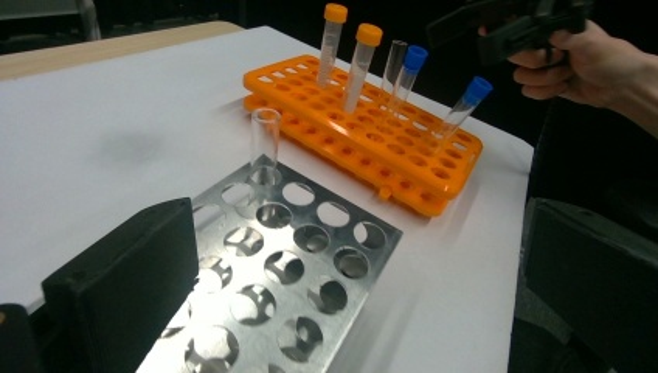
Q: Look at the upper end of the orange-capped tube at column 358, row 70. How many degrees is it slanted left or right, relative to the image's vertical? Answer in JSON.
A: {"direction": "right", "degrees": 16}
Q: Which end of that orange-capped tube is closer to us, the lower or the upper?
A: upper
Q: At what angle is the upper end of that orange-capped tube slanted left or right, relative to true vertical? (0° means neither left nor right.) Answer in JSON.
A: {"direction": "left", "degrees": 1}
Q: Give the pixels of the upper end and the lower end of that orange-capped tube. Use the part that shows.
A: column 372, row 24 and column 346, row 112
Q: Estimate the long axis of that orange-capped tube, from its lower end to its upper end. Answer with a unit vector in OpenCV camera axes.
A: (0.21, -0.70, -0.68)
